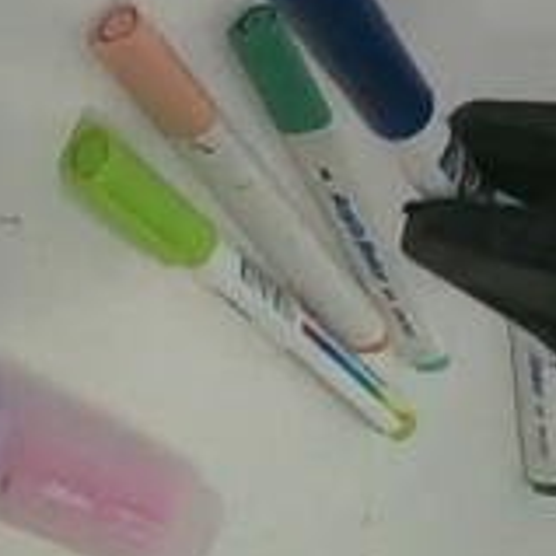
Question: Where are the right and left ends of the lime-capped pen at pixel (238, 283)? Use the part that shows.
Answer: (416, 428) and (63, 140)

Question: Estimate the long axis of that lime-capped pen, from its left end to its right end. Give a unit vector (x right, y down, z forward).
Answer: (0.51, 0.42, 0.75)

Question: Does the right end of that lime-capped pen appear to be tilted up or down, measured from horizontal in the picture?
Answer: down

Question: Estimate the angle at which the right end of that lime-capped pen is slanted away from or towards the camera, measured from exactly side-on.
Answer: away by 49°

